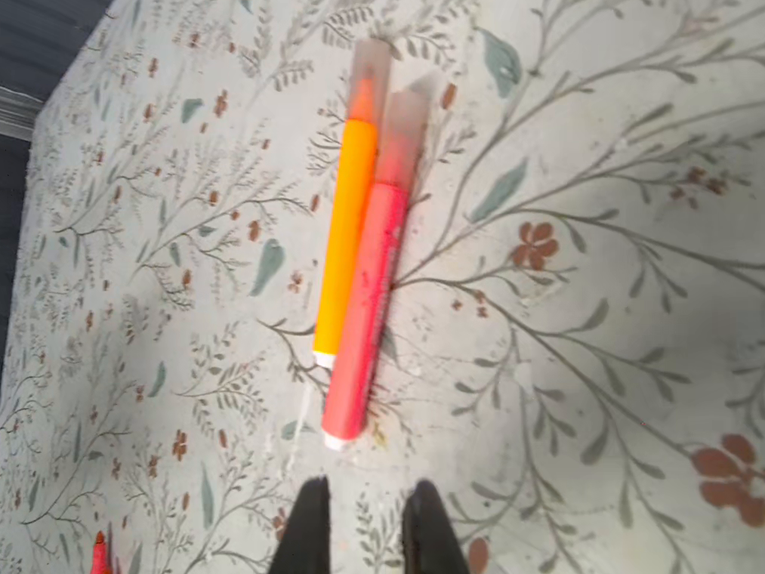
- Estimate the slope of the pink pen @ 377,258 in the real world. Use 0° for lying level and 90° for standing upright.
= 1°
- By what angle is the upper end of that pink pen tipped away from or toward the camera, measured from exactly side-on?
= Toward by 1°
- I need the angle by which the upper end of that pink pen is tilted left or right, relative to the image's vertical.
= Right by 12°
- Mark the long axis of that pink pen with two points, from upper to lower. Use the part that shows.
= 415,75 and 336,449
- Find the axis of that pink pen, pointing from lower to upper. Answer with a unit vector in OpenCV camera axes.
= [0.22, -0.97, -0.06]
